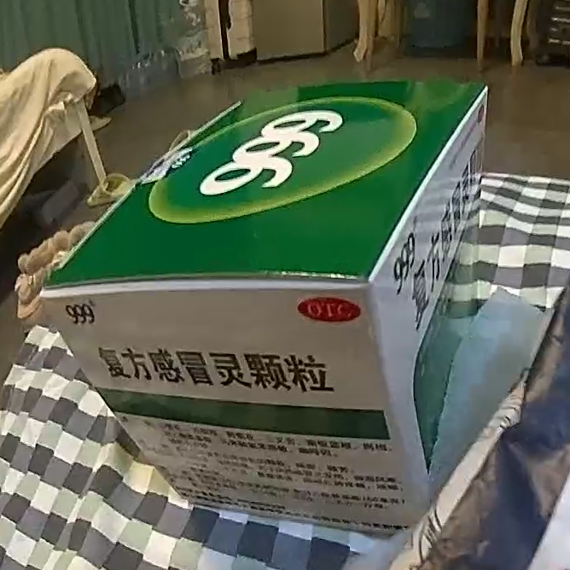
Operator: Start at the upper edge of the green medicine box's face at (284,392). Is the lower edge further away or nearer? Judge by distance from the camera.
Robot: Further away
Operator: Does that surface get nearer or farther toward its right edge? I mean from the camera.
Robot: Nearer
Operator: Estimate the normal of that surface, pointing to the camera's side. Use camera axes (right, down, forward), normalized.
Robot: x=-0.39, y=0.62, z=-0.68
